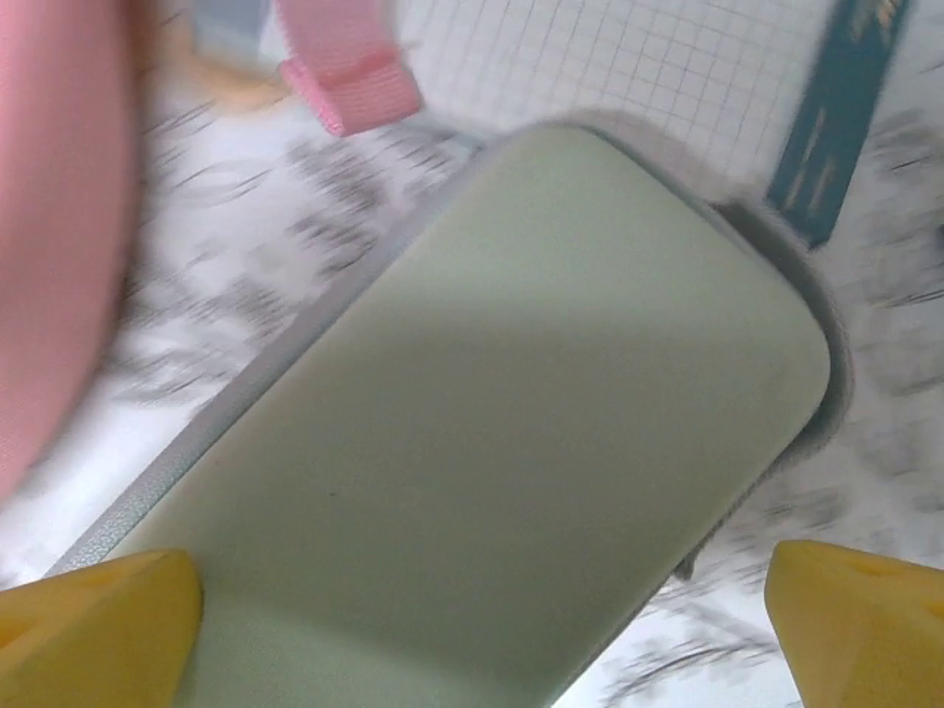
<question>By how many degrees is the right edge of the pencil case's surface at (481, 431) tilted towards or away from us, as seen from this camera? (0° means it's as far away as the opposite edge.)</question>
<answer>Away by 6 degrees</answer>
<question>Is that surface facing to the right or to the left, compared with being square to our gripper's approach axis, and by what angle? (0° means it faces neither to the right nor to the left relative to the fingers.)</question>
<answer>Right by 6 degrees</answer>
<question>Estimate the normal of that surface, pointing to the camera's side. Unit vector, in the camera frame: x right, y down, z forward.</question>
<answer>(0.08, -0.09, -0.99)</answer>
